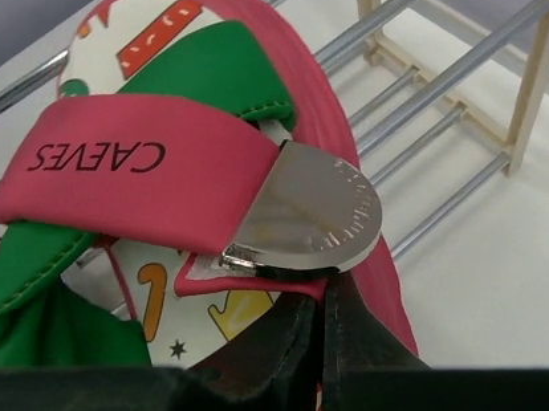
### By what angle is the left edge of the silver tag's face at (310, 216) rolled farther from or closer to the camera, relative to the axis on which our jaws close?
8 degrees closer

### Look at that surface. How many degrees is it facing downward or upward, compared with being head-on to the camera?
42 degrees up

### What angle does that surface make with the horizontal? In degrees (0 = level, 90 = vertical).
22 degrees

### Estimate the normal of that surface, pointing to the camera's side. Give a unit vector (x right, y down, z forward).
x=0.03, y=-0.68, z=-0.74

